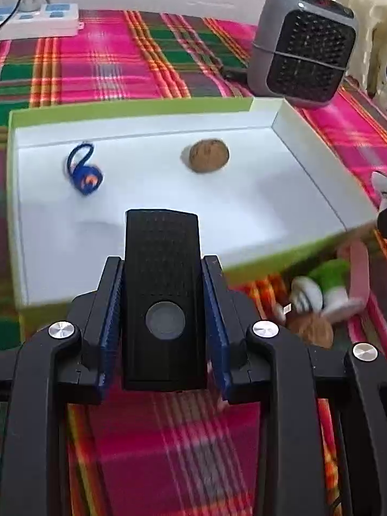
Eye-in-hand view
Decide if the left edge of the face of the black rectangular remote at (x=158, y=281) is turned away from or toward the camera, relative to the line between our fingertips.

toward

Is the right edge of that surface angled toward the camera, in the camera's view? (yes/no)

no

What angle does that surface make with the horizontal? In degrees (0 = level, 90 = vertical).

11 deg

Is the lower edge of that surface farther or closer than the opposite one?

closer

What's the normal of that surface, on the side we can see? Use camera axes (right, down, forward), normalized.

(0.25, -0.33, -0.91)

